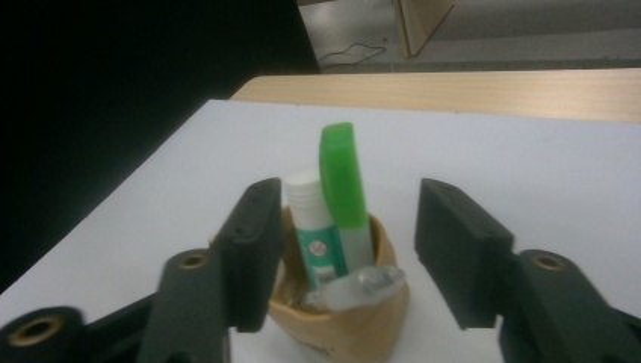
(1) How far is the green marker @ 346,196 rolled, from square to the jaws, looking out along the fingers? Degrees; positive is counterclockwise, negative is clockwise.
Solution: 13
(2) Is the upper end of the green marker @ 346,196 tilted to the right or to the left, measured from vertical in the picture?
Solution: Left
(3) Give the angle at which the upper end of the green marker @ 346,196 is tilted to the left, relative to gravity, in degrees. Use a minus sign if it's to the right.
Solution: -12
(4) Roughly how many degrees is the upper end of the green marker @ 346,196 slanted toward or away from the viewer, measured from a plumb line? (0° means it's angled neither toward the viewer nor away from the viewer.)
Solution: 16 degrees away
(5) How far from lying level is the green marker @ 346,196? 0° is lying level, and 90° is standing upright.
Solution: 71 degrees
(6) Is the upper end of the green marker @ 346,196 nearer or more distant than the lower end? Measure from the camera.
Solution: Nearer
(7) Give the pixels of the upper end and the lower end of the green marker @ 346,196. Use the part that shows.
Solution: 331,125 and 362,269
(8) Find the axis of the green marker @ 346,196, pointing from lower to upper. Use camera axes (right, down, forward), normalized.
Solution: (-0.22, -0.87, -0.44)
